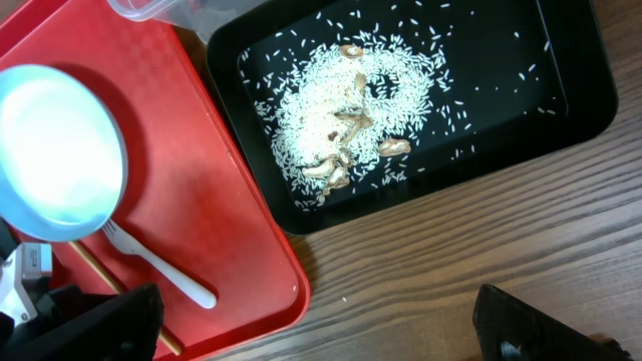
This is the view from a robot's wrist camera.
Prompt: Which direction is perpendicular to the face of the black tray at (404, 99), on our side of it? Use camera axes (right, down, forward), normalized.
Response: (-0.17, 0.20, -0.97)

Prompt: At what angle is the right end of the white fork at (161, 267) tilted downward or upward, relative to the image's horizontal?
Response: down by 35 degrees

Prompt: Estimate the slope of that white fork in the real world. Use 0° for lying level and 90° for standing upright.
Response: 1 degree

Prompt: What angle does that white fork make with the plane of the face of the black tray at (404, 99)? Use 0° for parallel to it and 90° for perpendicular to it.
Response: 1 degree

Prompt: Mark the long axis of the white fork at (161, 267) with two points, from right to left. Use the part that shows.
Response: (215, 304) and (103, 226)

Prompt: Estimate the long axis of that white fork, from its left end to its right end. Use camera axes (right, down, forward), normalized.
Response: (0.84, 0.55, -0.05)

